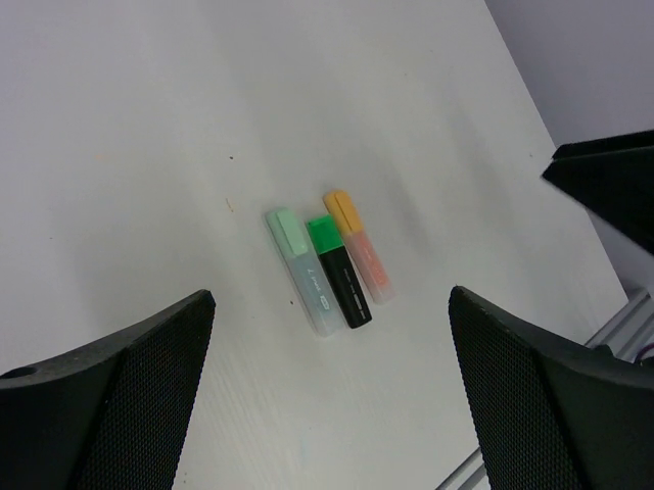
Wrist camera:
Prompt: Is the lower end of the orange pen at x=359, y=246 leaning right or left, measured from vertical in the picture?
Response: right

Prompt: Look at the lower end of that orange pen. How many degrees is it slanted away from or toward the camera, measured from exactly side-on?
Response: away by 4 deg

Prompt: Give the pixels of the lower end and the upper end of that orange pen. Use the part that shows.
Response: x=387, y=301 and x=332, y=191

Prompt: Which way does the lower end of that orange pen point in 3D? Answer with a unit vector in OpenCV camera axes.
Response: [0.44, 0.90, 0.03]

